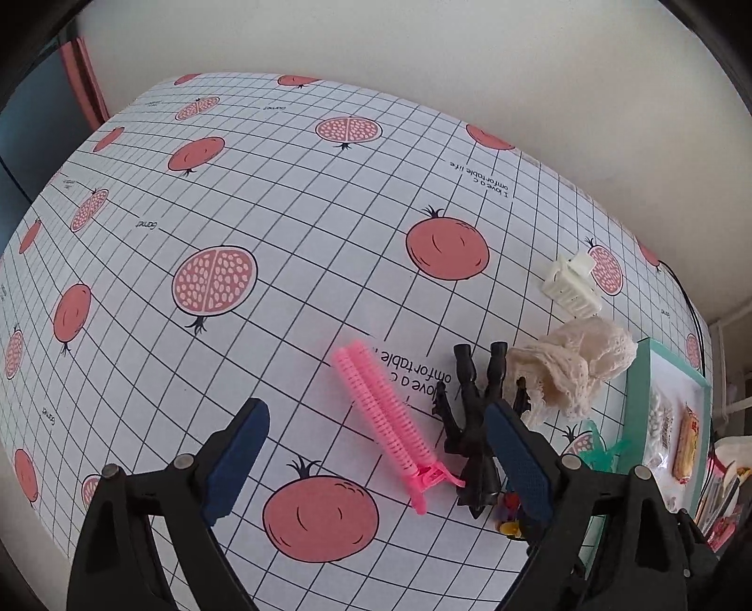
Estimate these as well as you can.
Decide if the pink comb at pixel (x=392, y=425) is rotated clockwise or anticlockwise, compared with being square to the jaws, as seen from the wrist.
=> Anticlockwise
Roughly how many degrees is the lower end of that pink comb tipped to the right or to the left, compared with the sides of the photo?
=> Right by 31 deg
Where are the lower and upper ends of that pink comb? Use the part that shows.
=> (x=440, y=504) and (x=346, y=345)
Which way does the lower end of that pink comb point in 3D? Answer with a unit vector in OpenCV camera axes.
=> x=0.50, y=0.81, z=-0.30
